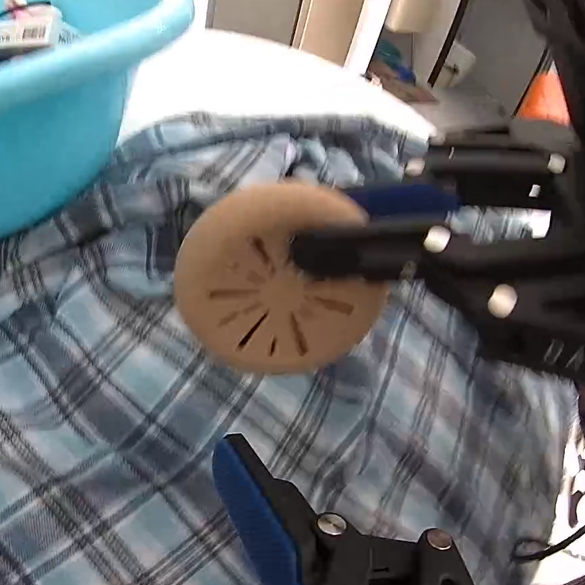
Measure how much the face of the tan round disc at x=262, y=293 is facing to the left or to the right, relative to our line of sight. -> 0°.
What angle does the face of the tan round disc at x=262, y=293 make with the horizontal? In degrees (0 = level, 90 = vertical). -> 68°.
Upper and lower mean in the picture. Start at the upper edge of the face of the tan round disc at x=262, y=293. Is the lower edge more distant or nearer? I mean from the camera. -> More distant.
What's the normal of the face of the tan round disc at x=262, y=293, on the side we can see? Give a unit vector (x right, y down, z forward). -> x=0.07, y=0.53, z=-0.84
